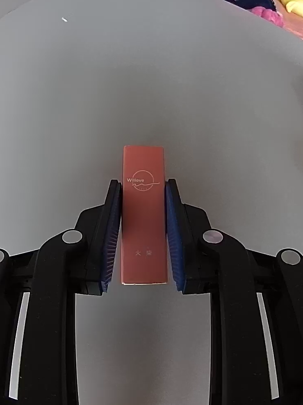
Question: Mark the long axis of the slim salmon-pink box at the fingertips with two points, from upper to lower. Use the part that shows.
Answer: (142, 145) and (144, 284)

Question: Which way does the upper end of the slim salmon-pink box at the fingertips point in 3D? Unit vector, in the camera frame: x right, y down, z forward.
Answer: [-0.02, -0.99, 0.15]

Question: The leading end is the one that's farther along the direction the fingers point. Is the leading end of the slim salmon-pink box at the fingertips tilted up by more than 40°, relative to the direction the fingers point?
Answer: yes

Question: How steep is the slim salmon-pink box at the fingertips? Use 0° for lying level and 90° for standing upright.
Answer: 10°

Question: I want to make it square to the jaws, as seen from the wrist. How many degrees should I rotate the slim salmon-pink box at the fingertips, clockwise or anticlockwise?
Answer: turn it 1° clockwise

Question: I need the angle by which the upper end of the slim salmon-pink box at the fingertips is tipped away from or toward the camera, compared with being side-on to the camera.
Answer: 6° away from the camera

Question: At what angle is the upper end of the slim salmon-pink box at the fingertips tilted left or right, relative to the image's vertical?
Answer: 1° left

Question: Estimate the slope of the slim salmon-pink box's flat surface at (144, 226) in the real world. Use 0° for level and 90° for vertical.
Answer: 11°

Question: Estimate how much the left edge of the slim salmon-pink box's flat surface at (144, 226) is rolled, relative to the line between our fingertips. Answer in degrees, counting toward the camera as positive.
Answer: 1

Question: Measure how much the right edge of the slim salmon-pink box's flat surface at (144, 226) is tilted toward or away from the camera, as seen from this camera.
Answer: 2° away from the camera

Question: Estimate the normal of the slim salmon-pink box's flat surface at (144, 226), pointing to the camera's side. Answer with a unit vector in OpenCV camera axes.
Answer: [0.06, -0.16, -0.99]

